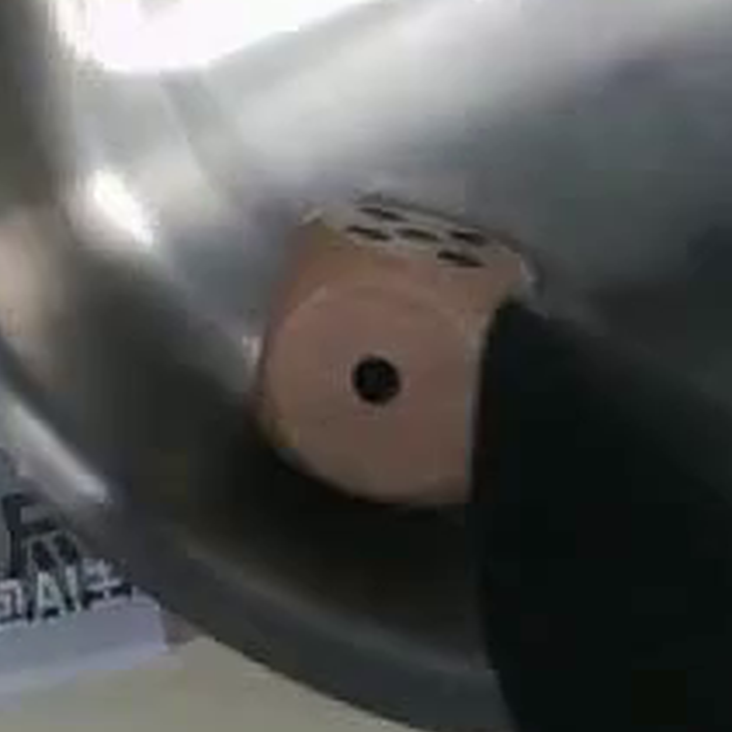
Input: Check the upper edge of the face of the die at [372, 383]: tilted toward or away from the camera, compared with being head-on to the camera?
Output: Toward the camera.
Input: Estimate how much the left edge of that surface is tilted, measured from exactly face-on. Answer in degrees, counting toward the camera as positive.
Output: -8
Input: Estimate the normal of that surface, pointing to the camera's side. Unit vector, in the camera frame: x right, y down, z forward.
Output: (-0.13, 0.26, -0.96)
